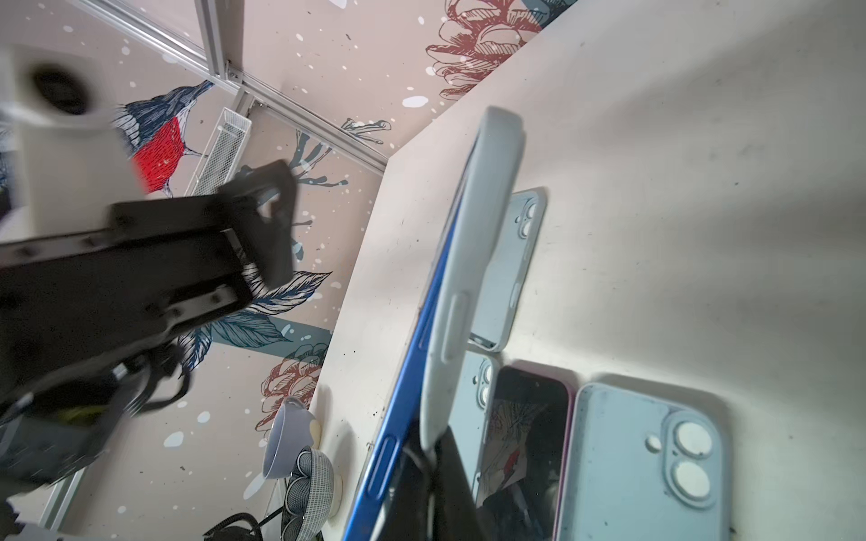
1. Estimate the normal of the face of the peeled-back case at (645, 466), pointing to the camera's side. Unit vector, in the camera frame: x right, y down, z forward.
x=-0.80, y=-0.32, z=-0.51
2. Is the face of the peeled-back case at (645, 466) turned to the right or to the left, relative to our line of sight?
Left.
